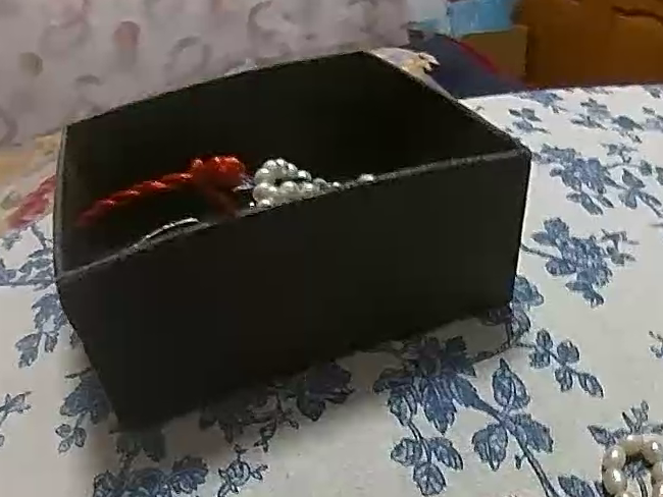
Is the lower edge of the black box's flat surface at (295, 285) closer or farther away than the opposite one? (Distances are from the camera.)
farther away

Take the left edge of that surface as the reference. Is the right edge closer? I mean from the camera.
nope

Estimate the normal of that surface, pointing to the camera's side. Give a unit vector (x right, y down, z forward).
x=0.35, y=0.49, z=-0.80

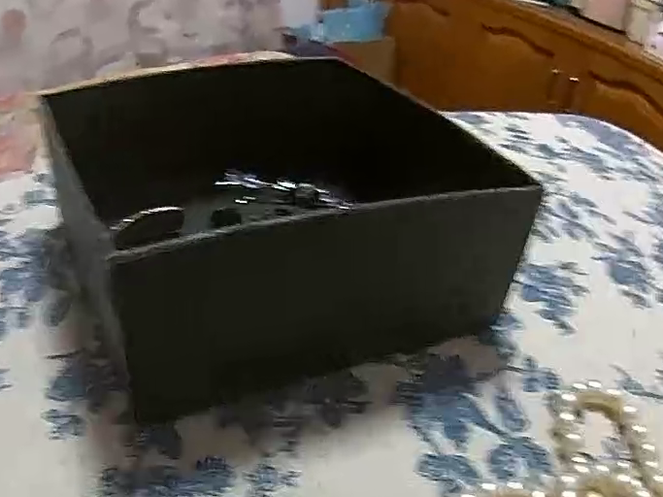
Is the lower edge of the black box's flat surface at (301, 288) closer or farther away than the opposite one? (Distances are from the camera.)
farther away

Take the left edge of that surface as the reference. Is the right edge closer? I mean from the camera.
nope

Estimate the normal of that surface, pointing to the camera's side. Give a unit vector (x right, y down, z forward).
x=0.48, y=0.54, z=-0.69

